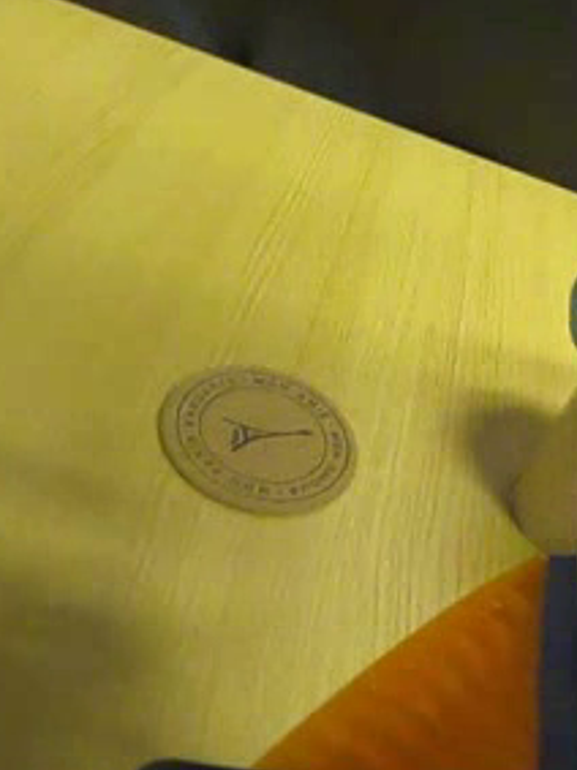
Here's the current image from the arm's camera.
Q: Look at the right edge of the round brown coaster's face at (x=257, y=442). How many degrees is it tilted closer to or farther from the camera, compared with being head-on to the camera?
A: 14 deg farther
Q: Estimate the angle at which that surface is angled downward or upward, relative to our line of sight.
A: 37 deg up
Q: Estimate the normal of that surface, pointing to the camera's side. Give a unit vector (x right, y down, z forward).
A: x=0.23, y=-0.65, z=-0.73
